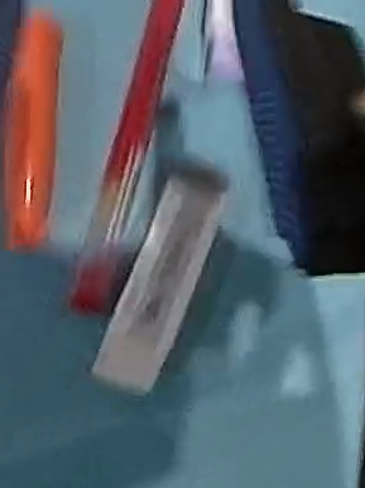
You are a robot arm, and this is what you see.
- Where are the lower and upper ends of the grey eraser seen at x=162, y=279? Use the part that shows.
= x=116, y=390 and x=204, y=164
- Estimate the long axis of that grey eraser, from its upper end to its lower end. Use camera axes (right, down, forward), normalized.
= x=-0.32, y=0.93, z=-0.17
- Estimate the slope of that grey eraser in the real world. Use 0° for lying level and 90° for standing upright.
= 2°
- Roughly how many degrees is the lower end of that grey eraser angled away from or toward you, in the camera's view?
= 7° toward
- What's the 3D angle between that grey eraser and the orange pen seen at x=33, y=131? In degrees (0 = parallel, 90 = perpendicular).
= 19°
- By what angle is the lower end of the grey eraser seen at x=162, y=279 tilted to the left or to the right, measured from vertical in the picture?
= 21° left
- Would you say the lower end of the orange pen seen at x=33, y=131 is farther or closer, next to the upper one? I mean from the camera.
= closer
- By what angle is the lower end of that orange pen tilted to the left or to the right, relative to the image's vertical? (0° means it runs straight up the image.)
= 4° left
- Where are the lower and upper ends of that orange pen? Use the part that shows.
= x=24, y=250 and x=42, y=11
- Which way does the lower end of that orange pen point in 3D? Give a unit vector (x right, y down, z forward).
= x=0.01, y=0.99, z=-0.16
